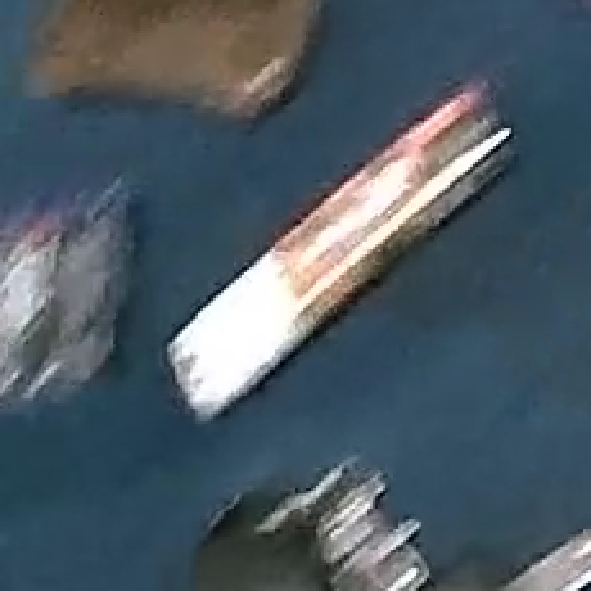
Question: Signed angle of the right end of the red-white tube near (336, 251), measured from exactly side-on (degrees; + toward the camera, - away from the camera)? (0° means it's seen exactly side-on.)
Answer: 9

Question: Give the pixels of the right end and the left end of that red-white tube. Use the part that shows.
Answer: (498, 110) and (181, 399)

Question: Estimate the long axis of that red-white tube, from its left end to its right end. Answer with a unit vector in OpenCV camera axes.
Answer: (0.76, -0.63, -0.18)

